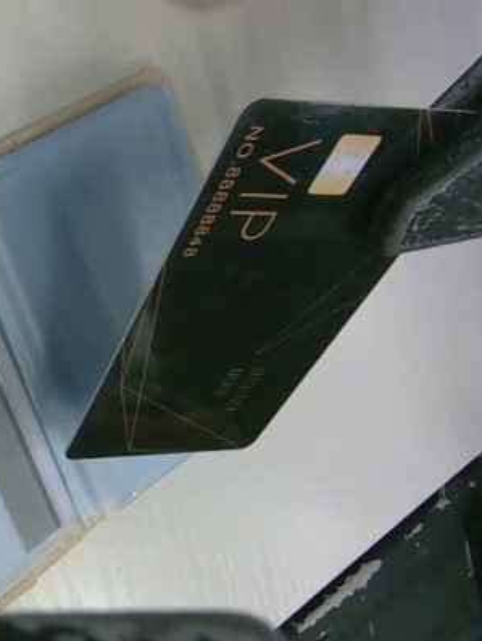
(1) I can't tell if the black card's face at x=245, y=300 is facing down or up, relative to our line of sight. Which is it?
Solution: Down.
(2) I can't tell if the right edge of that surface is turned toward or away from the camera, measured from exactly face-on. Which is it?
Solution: Away from the camera.
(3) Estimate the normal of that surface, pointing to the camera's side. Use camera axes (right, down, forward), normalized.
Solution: (0.41, 0.63, -0.66)
